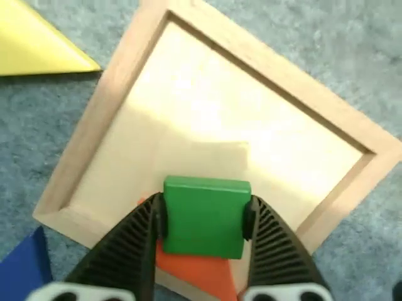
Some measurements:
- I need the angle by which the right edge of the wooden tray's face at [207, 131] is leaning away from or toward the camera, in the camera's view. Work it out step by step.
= Normal (right, down, forward): x=-0.04, y=0.29, z=-0.96
Result: 1° toward.
